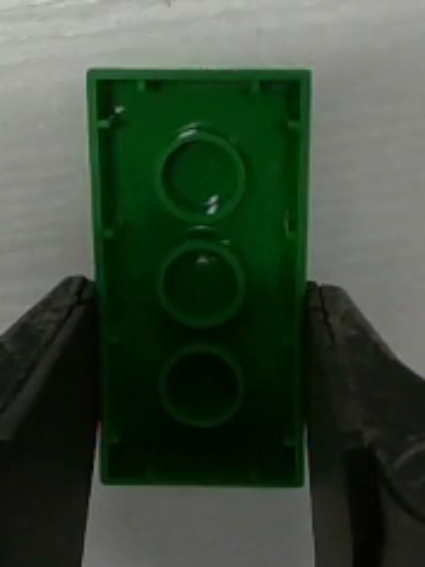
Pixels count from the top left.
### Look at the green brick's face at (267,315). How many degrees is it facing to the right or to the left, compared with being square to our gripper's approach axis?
1 deg left.

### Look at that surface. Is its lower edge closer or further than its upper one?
Further.

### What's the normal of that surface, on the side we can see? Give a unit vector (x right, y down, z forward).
[-0.05, 0.27, -0.96]

